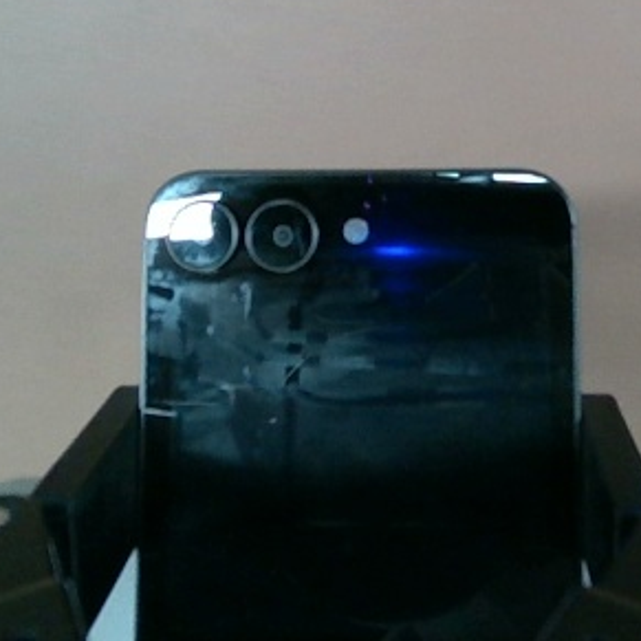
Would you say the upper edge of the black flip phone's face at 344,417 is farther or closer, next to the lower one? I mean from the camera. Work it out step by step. Normal (right, down, forward): x=-0.15, y=0.12, z=-0.98
Result: Closer
